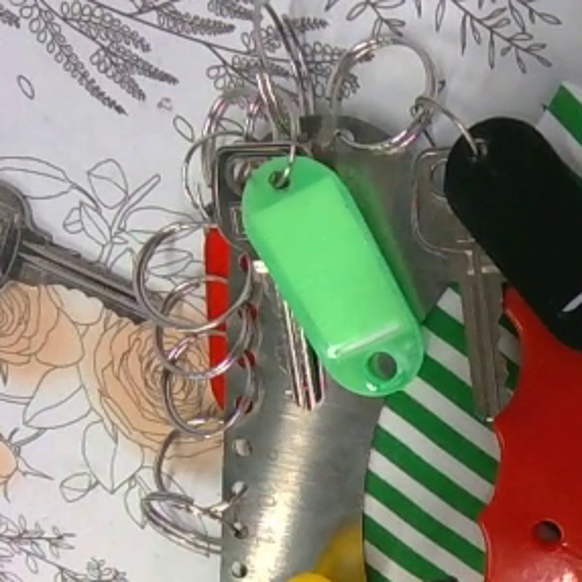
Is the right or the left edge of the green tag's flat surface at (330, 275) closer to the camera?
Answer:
right
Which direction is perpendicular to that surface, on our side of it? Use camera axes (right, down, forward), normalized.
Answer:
x=-0.32, y=0.20, z=-0.93
